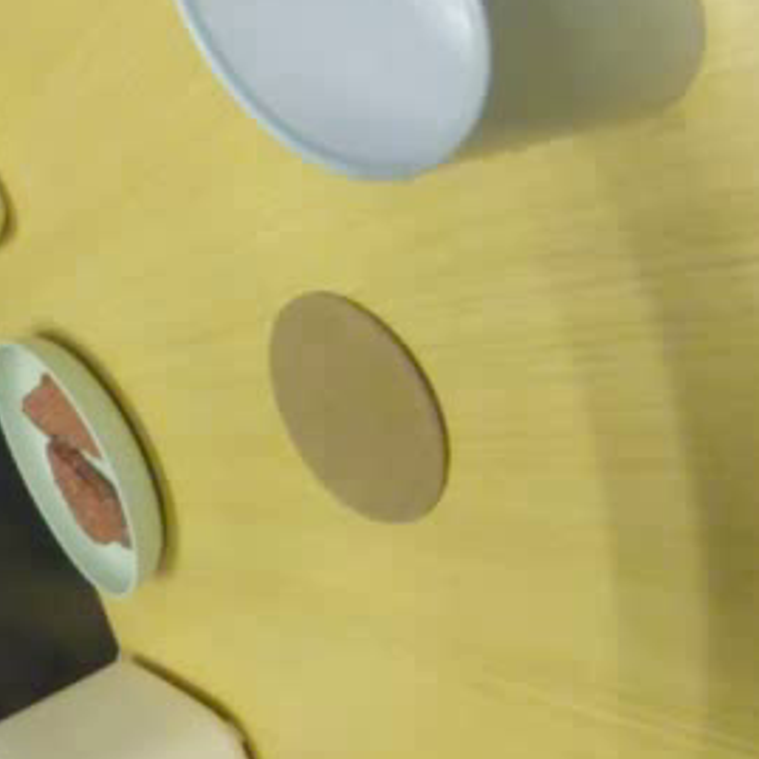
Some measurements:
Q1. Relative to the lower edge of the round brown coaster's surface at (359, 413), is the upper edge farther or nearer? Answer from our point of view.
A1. Nearer.

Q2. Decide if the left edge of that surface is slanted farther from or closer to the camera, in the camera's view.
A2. Farther from the camera.

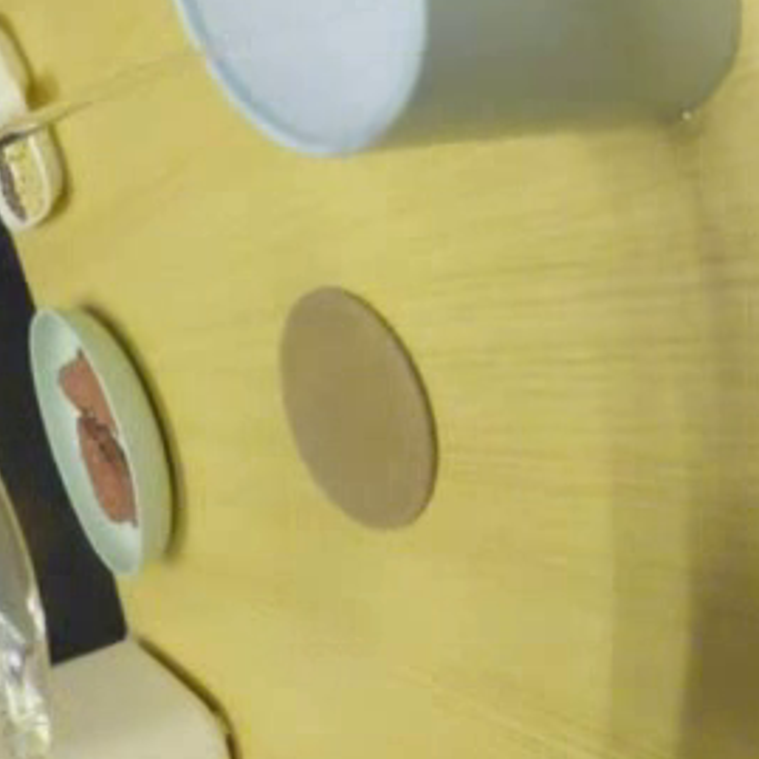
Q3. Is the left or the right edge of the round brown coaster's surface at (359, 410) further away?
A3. The left edge.

